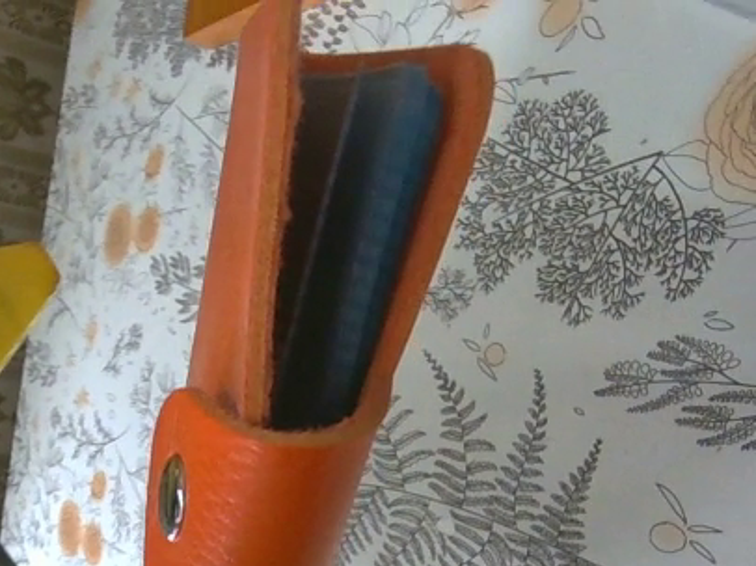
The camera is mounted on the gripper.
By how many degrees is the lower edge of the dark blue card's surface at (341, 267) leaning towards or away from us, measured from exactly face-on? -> towards by 6°
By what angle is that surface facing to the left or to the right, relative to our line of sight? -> left by 17°
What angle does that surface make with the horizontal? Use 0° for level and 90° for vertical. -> 30°
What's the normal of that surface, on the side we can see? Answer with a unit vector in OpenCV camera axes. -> x=-0.25, y=-0.09, z=-0.97
